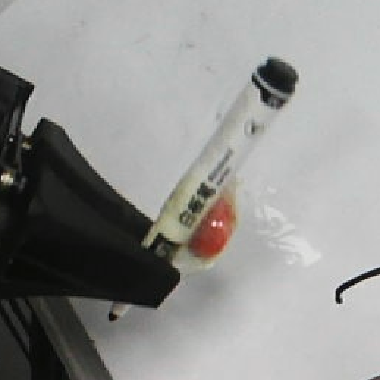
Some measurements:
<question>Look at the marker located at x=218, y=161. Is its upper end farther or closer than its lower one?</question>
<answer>closer</answer>
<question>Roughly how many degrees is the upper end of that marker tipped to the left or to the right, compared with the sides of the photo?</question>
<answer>34 degrees to the right</answer>
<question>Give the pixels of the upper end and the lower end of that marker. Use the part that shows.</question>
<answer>x=286, y=62 and x=155, y=254</answer>
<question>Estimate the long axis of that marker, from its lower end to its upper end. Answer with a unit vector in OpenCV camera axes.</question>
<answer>(0.49, -0.72, -0.49)</answer>
